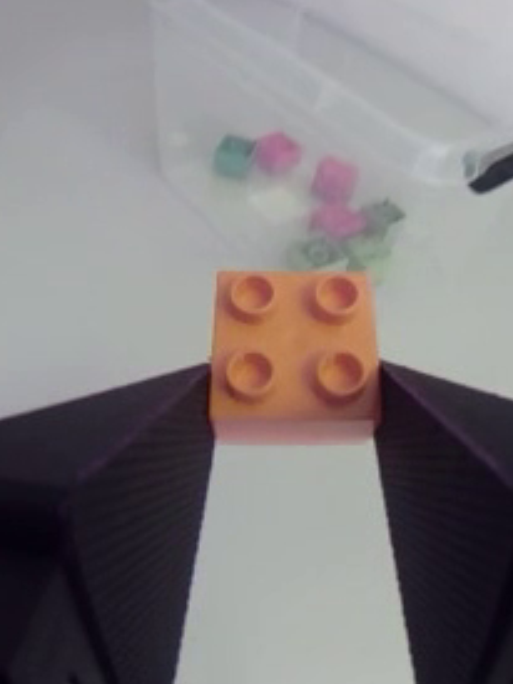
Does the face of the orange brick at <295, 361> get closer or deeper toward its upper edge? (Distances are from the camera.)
deeper

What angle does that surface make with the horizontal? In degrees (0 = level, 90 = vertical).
20 degrees

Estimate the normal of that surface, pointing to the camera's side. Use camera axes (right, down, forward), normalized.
x=-0.05, y=-0.36, z=-0.93

